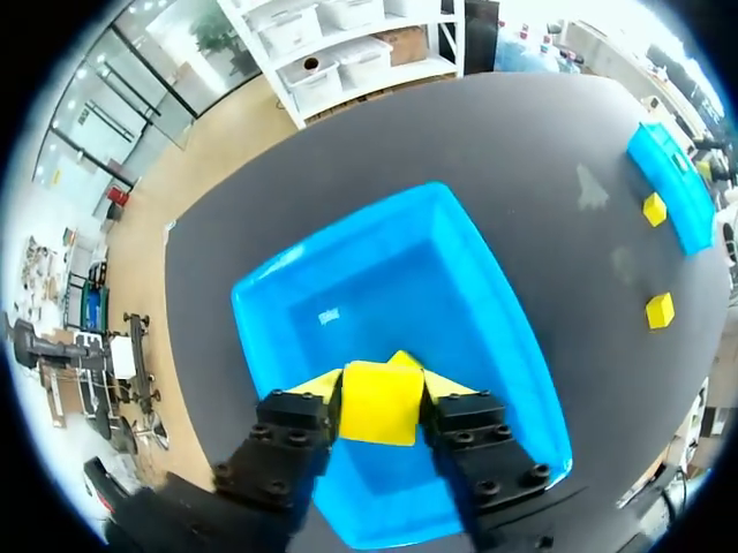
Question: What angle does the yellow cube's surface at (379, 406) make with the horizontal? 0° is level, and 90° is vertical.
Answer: 5 degrees

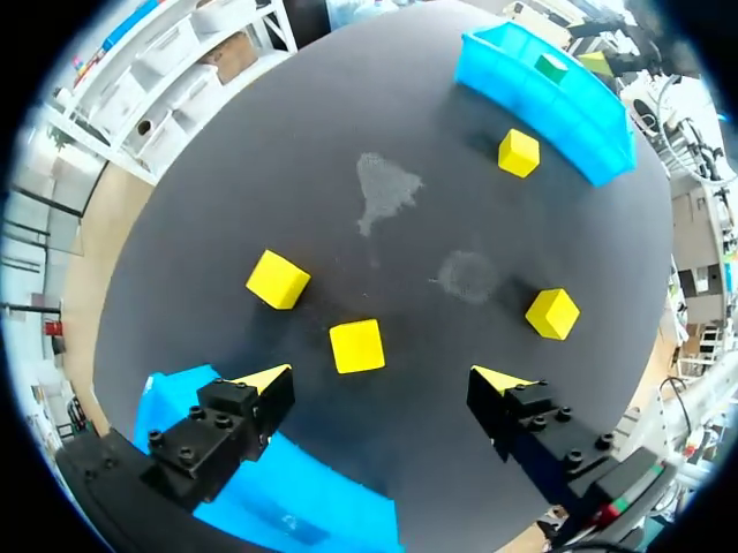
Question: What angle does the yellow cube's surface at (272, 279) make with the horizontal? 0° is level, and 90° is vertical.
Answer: 6 degrees

